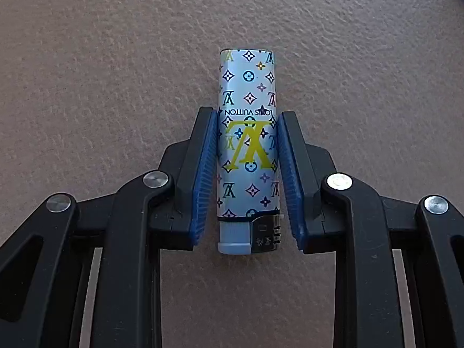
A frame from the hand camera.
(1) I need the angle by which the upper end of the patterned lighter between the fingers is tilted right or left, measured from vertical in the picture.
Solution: left by 1 degree
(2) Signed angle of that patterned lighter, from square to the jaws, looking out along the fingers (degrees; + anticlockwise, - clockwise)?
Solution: 2
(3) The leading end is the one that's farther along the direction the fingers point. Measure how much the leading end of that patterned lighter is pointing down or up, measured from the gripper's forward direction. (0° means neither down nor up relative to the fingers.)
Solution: up by 46 degrees
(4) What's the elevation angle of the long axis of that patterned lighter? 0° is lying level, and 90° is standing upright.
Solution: 3 degrees
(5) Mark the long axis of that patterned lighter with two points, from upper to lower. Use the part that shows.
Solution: <247, 49> and <251, 254>
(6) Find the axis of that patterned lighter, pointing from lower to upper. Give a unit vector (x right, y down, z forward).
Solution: (-0.01, -1.00, 0.07)
